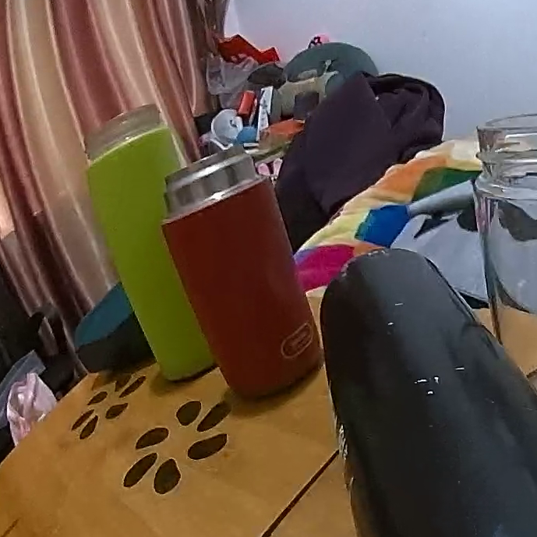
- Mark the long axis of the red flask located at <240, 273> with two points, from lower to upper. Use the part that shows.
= <287, 386> and <202, 158>
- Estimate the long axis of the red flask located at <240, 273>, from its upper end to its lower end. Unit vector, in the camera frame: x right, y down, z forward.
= x=0.36, y=0.90, z=0.23
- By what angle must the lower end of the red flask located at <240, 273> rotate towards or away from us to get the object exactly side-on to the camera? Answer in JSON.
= {"turn": "towards", "degrees": 13}
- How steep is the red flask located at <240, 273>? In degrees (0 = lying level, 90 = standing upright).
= 88 deg
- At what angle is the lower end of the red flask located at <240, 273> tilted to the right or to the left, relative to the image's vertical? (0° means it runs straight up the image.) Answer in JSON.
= {"direction": "right", "degrees": 20}
